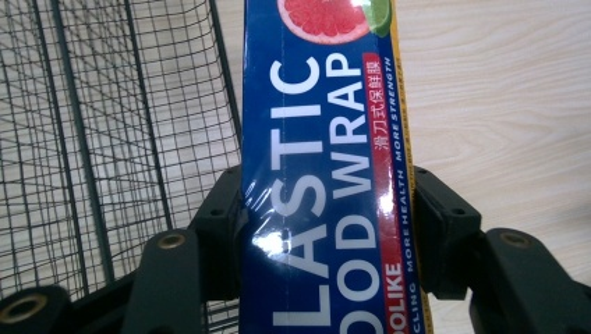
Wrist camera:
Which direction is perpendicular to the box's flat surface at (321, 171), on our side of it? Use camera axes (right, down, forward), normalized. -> x=-0.05, y=-0.24, z=-0.97
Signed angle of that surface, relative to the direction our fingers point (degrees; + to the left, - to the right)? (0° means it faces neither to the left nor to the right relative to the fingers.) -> 4
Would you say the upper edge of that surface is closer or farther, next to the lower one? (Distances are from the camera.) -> farther
